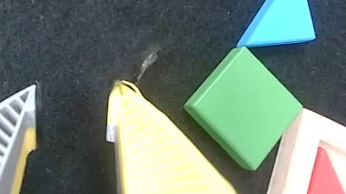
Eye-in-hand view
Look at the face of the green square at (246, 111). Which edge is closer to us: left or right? the left edge
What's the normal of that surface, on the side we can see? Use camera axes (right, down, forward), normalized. x=0.41, y=-0.04, z=-0.91
